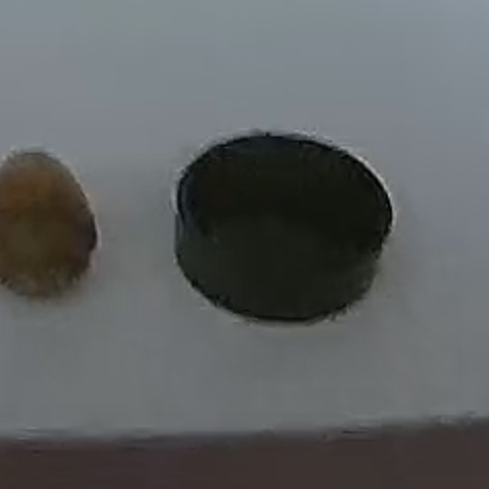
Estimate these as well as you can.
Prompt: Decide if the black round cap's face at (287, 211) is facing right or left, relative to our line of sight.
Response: Right

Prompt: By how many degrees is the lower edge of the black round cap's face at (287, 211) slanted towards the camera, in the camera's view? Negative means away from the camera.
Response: 43

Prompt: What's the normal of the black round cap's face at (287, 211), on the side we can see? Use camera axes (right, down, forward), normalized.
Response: [0.14, -0.66, -0.74]

